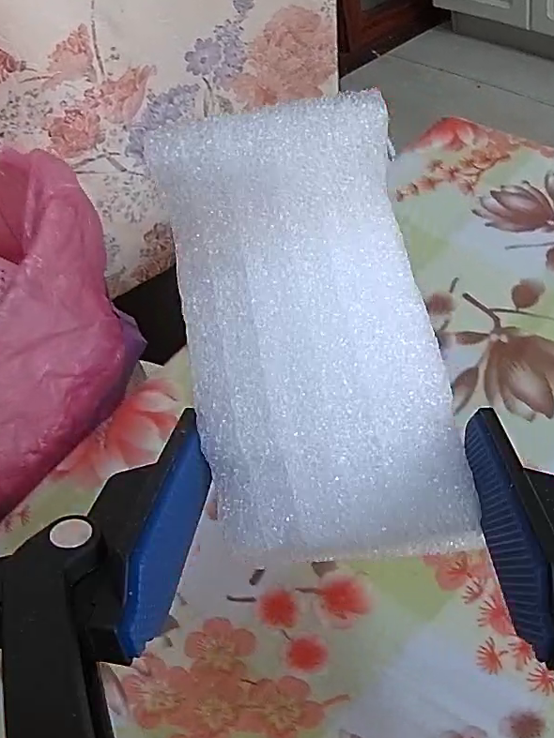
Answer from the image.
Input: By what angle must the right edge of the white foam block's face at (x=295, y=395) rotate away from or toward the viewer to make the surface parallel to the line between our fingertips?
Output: turn it away from the viewer by 5°
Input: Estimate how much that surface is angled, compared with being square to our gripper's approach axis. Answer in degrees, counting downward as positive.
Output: -32
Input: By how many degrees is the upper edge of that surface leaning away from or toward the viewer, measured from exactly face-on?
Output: away from the viewer by 7°
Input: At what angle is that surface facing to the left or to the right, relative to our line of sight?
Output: to the left by 9°
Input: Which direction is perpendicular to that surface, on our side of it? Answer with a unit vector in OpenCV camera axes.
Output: x=-0.19, y=-0.16, z=-0.97
